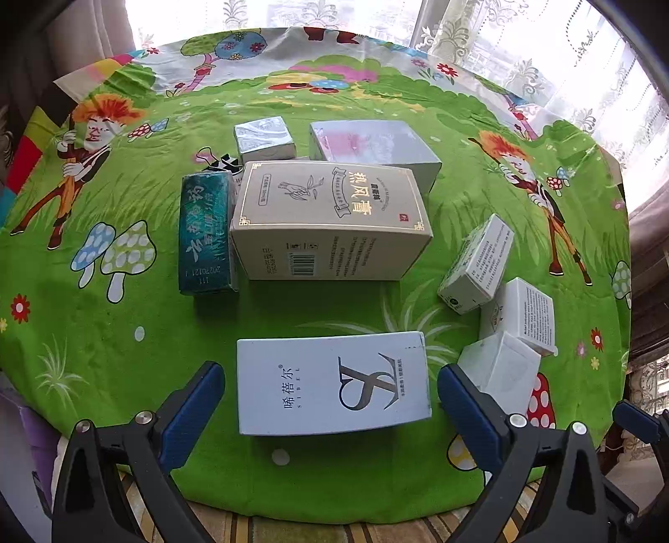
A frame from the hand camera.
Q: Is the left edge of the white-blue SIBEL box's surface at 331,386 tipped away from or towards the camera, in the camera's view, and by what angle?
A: 6° towards.
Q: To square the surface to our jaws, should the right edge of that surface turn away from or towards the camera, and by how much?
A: Turn it 5° towards the camera.
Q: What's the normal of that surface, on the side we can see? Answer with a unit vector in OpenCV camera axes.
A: (0.11, -0.43, -0.90)
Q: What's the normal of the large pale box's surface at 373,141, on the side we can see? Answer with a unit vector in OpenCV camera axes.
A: (0.08, -0.45, -0.89)
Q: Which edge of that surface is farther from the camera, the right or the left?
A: Right.
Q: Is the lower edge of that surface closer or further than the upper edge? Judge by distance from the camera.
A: Closer.
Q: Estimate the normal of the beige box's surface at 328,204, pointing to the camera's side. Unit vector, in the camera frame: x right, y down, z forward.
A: (0.11, -0.42, -0.90)
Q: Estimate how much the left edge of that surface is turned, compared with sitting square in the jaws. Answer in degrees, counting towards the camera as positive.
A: 4
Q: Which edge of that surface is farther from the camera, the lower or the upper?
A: Upper.
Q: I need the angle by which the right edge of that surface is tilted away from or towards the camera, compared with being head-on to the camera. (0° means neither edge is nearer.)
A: 6° away.
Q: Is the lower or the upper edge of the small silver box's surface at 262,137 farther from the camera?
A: Upper.
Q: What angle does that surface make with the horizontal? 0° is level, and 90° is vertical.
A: 2°.
